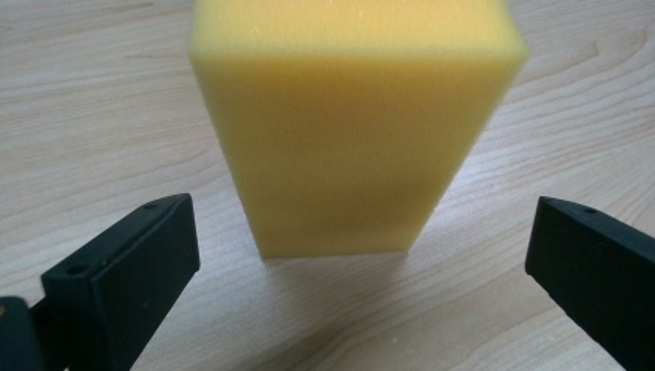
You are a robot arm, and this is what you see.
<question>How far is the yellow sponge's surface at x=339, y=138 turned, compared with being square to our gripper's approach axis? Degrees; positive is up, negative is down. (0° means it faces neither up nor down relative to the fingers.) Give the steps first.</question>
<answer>Normal (right, down, forward): [0.06, 0.84, -0.53]
Fingers: [0.00, -0.30, 0.95]
Result: -40</answer>
